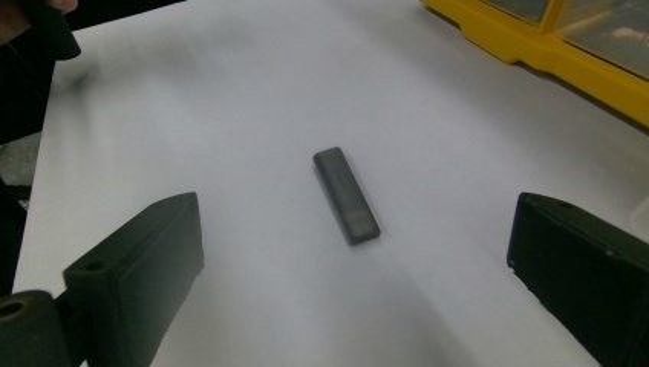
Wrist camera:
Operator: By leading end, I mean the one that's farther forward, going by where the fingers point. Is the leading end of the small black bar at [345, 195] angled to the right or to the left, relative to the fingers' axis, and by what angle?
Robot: left by 22°
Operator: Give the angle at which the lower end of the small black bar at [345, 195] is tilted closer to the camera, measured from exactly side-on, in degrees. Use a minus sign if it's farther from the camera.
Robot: 34
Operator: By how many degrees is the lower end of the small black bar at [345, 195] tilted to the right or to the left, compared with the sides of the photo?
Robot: right by 25°
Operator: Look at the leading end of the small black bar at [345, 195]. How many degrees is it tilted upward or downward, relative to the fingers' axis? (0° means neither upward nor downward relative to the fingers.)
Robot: up by 33°
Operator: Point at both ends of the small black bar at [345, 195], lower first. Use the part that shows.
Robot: [366, 242] and [323, 149]
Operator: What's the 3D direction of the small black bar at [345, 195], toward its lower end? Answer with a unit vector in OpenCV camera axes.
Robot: [0.32, 0.74, -0.59]
